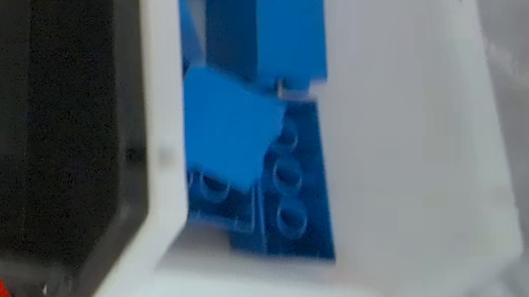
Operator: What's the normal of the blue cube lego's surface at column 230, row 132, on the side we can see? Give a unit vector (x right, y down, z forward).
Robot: [0.52, 0.17, -0.84]
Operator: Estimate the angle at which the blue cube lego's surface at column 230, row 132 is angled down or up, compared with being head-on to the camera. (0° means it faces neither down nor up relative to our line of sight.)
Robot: Down by 10 degrees.
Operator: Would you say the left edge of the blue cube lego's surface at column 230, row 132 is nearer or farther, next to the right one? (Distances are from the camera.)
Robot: Nearer.
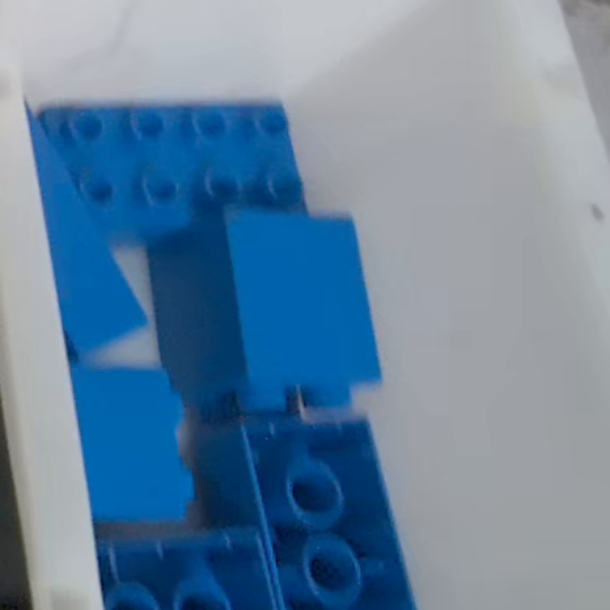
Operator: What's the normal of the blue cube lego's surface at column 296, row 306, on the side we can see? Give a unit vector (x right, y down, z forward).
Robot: [0.59, -0.24, -0.77]
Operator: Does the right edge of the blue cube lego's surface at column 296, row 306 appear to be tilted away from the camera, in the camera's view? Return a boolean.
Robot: True
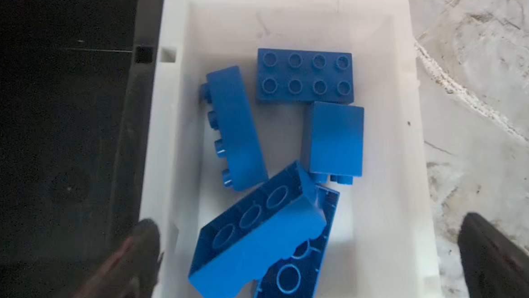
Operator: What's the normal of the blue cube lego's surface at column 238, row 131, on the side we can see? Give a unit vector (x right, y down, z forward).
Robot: [-0.02, 0.00, -1.00]
